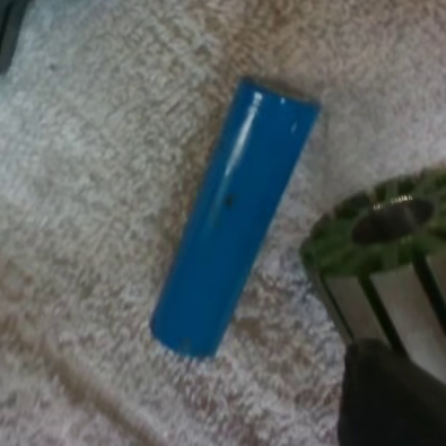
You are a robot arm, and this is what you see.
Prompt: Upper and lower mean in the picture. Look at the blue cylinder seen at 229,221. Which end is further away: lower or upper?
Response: the lower end

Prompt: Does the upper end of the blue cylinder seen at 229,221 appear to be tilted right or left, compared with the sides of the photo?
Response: right

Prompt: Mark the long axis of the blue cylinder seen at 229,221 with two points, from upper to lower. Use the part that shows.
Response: 280,90 and 178,352

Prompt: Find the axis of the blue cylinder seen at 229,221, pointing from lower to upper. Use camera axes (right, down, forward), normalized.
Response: x=0.34, y=-0.88, z=-0.34

